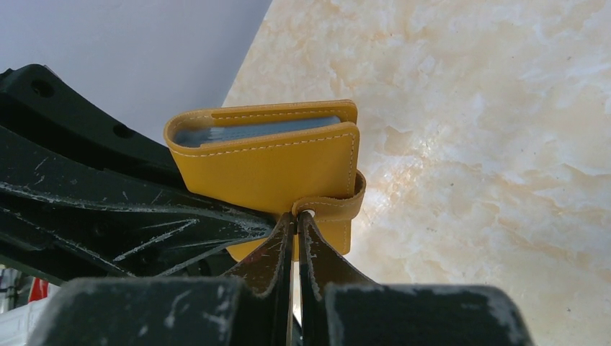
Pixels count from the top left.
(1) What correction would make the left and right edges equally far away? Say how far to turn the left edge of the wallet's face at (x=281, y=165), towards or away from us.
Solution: turn it away from us by 6 degrees
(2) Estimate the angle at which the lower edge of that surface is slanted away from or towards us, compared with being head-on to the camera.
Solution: away by 43 degrees
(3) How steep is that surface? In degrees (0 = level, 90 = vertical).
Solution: 70 degrees
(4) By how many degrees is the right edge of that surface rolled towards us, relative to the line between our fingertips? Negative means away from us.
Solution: -8
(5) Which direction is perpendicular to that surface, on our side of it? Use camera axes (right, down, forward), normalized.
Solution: x=0.13, y=0.70, z=-0.71
